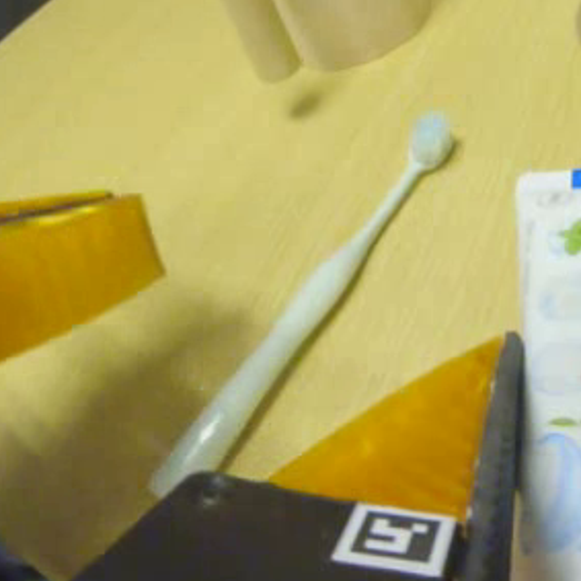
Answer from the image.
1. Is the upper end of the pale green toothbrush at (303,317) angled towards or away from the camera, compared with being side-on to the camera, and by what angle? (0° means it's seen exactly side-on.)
11° away
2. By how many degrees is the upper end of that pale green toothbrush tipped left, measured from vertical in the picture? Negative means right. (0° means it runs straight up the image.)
-37
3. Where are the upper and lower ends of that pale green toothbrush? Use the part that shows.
(457,125) and (168,502)
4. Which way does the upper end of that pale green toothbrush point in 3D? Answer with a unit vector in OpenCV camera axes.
x=0.58, y=-0.79, z=0.18
